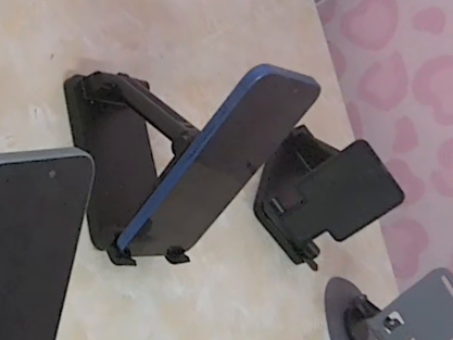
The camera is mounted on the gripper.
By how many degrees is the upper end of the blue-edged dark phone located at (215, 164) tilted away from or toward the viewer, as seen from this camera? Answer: 26° toward the viewer.
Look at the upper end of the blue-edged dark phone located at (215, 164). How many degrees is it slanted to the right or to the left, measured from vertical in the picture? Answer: 39° to the right.
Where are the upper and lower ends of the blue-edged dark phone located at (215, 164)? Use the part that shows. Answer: (296, 63) and (135, 265)
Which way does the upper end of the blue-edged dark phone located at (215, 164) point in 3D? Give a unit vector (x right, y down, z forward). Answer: [0.59, -0.69, -0.42]
